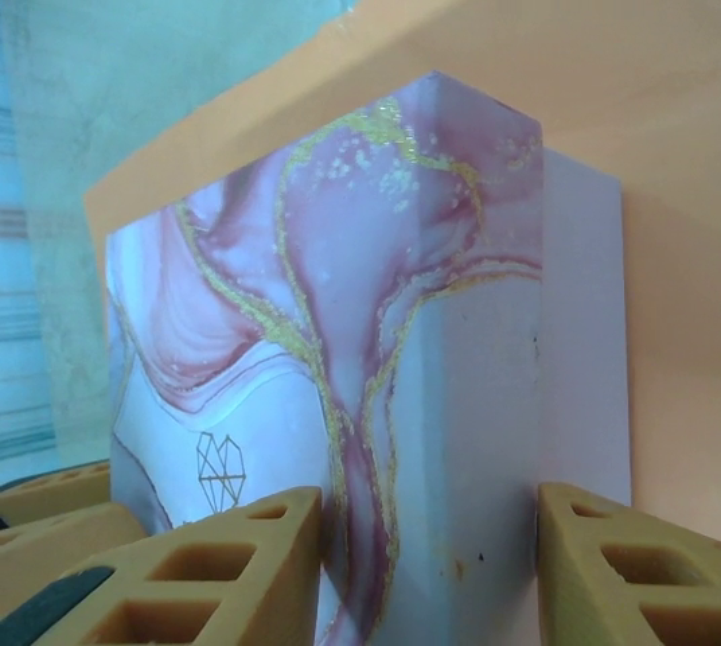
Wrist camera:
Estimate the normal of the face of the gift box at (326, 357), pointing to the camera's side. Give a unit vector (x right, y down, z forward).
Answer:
x=-0.77, y=0.05, z=-0.64
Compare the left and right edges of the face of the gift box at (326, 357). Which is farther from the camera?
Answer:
the left edge
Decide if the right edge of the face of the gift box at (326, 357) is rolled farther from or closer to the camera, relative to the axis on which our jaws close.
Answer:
closer to the camera
